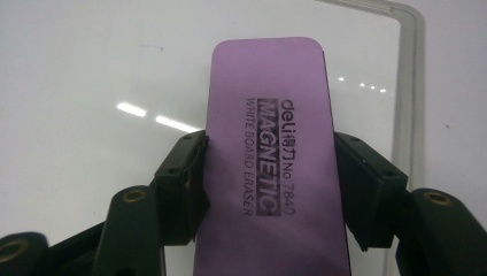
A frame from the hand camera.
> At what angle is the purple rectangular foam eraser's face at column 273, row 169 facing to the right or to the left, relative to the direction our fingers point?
Left by 7 deg
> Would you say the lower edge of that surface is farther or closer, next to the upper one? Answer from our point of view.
Closer
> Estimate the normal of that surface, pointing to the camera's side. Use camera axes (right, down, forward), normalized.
(-0.09, -0.32, -0.94)
